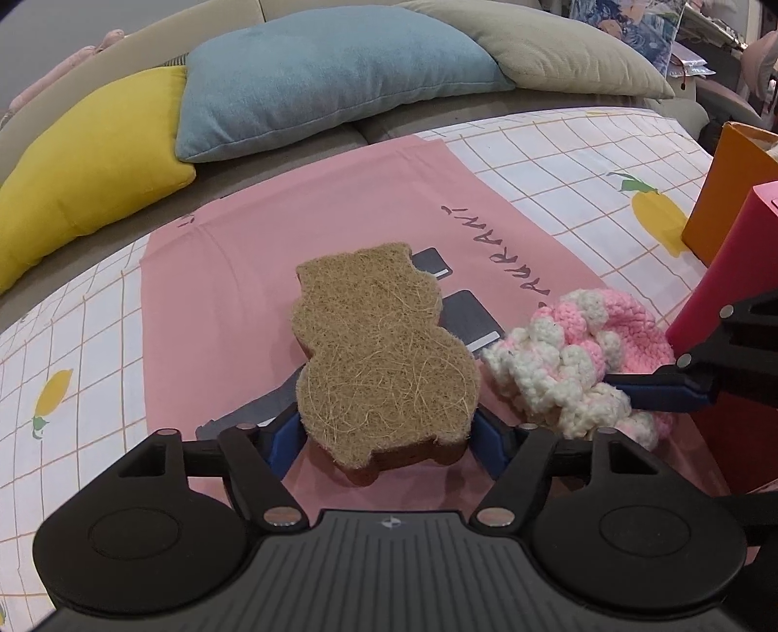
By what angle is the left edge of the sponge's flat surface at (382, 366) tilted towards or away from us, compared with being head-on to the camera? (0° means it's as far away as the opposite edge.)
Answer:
Away from us by 5°
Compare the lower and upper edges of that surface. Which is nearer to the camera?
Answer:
The lower edge
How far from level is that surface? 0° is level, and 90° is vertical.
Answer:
3°
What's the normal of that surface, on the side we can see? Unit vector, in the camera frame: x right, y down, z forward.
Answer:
(-0.07, -0.64, -0.77)
